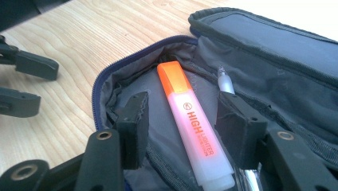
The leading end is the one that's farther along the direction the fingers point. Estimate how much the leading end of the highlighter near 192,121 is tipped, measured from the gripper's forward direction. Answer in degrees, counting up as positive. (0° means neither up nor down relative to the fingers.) 35
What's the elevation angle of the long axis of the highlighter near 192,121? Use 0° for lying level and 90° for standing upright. 0°
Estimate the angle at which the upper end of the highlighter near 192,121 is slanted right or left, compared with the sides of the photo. left by 23°
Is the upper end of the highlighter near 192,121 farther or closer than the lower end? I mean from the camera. farther
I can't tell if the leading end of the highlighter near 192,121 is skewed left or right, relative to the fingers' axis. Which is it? left
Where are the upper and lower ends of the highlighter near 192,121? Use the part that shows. 166,61 and 221,190
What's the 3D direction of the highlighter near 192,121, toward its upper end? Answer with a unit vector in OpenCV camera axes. [-0.28, -0.77, 0.58]
